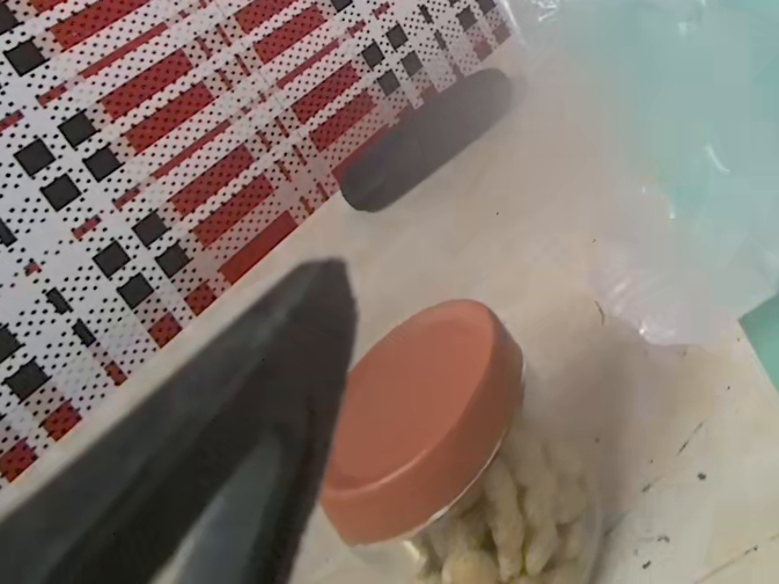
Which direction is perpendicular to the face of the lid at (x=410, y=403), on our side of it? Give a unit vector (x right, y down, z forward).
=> x=-0.52, y=-0.67, z=-0.52
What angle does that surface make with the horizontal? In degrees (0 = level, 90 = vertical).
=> 3 degrees.
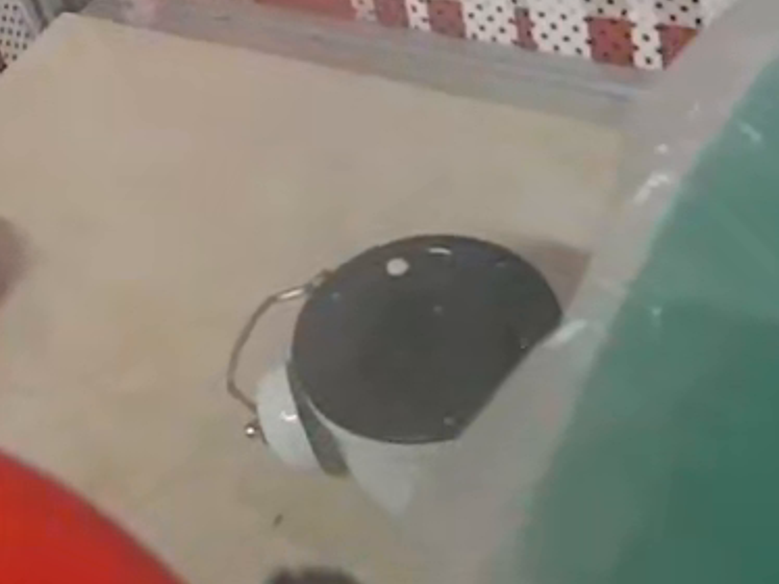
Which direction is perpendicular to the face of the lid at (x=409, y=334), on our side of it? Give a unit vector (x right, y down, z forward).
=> x=-0.30, y=-0.68, z=-0.66
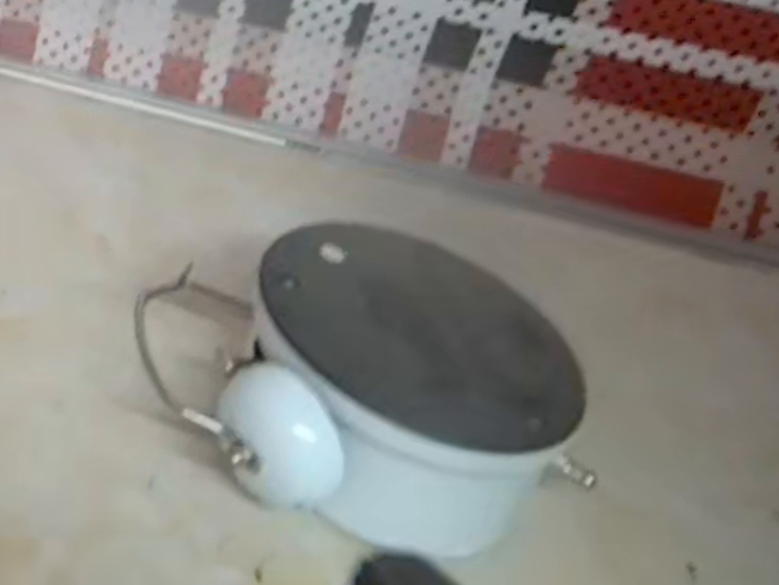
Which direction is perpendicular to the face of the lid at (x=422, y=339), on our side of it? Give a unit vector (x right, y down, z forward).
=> x=0.33, y=-0.75, z=-0.57
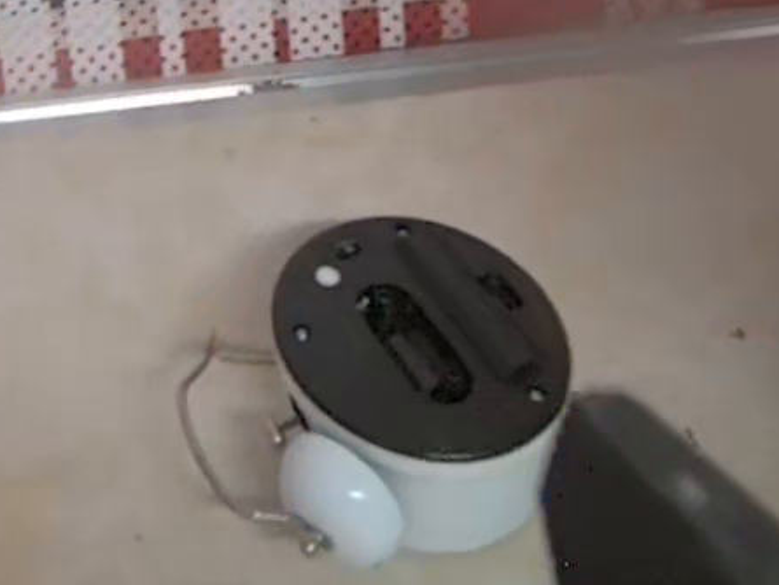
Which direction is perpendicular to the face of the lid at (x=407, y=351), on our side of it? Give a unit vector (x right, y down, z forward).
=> x=0.07, y=-0.68, z=-0.73
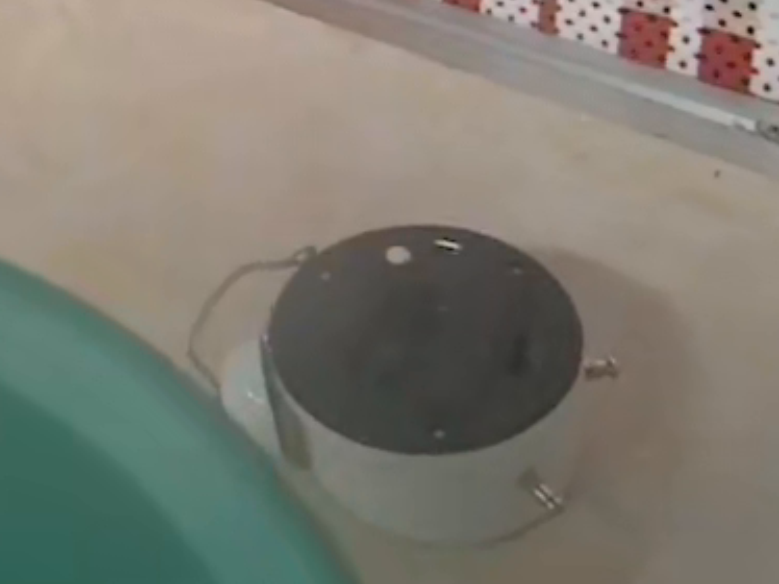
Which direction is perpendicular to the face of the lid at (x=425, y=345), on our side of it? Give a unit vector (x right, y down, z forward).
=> x=-0.12, y=-0.67, z=-0.73
